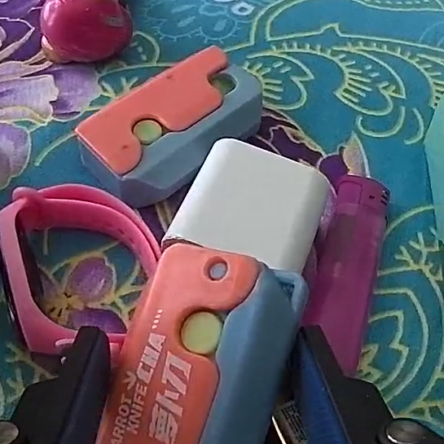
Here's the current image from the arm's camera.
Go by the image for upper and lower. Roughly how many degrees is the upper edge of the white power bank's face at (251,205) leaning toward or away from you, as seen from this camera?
33° away
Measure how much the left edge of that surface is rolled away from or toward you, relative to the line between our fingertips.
1° toward
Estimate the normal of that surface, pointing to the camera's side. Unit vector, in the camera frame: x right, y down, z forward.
(0.07, -0.51, -0.86)
